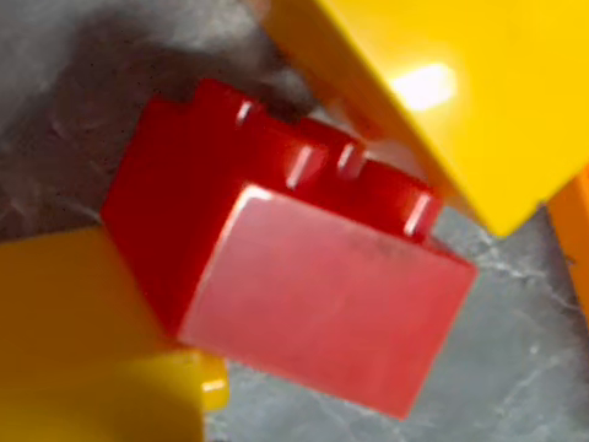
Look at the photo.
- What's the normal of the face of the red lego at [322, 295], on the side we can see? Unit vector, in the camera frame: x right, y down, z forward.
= [0.39, 0.38, -0.84]
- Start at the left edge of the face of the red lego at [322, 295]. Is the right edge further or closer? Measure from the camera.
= further
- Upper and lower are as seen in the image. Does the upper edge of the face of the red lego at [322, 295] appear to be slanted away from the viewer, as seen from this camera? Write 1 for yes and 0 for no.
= 0
